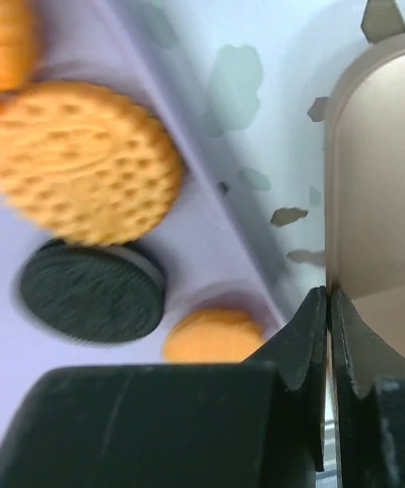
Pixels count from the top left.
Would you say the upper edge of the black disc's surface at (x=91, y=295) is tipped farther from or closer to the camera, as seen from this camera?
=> closer
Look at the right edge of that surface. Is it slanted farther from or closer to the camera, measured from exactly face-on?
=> closer
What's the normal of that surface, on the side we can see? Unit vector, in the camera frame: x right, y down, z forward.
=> (-0.17, 0.57, -0.80)
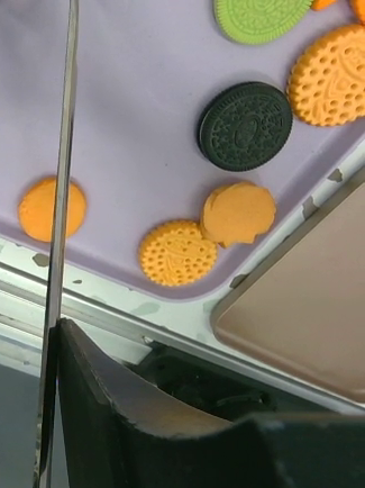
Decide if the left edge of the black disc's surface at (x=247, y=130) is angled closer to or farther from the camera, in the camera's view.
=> closer
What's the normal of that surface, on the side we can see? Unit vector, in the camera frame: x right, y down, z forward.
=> (0.25, 0.51, -0.83)
